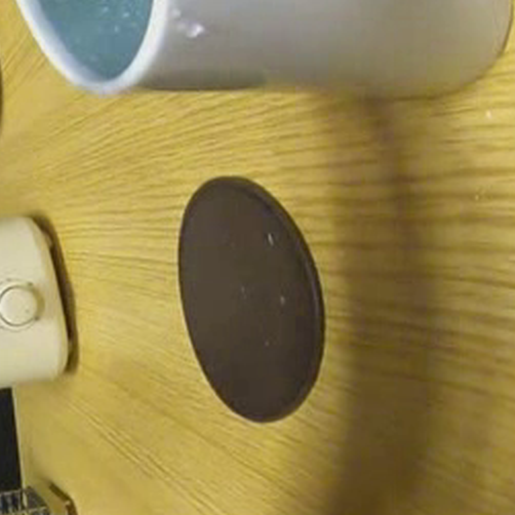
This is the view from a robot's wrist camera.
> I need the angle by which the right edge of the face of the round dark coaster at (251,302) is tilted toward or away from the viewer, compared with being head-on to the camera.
Toward the viewer by 54 degrees
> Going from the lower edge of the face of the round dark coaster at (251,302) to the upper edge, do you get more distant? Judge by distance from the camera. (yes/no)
No
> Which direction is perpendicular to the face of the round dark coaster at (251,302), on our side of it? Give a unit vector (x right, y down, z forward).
[-0.79, 0.15, -0.59]
